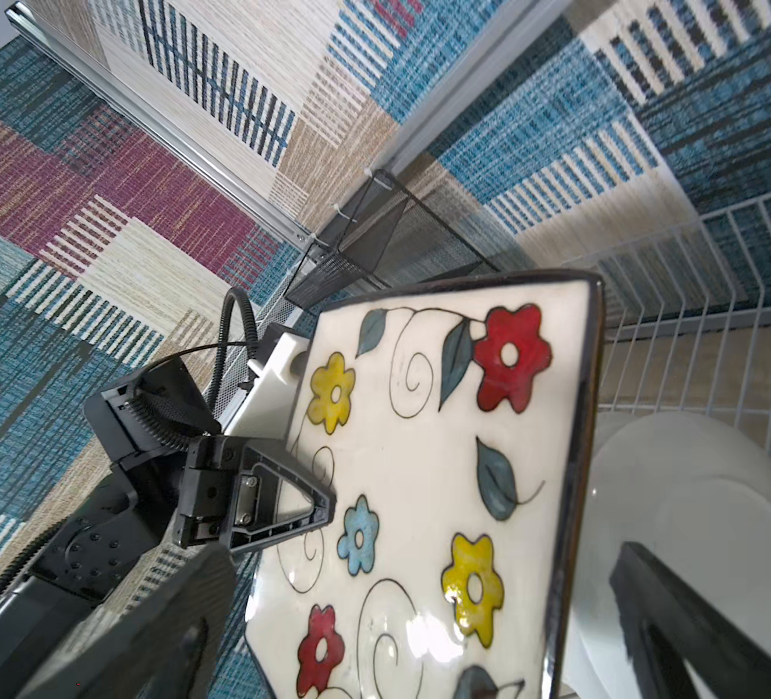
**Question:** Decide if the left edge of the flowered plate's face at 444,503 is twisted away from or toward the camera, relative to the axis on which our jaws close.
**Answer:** away from the camera

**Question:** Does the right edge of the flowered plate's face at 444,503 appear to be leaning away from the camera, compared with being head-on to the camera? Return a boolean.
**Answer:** false

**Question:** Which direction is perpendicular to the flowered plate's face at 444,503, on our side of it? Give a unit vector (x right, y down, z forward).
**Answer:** x=-0.78, y=-0.23, z=-0.59

